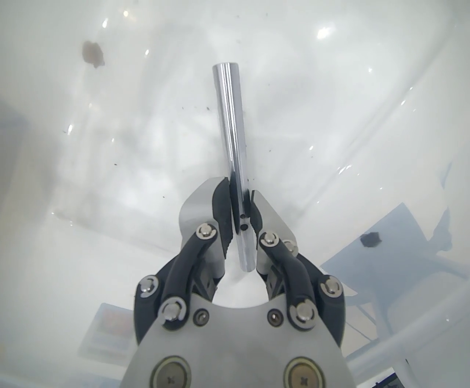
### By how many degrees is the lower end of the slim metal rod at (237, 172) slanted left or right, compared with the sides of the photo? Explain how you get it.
Ends: lower (249, 271); upper (224, 62)
Result: 7° right

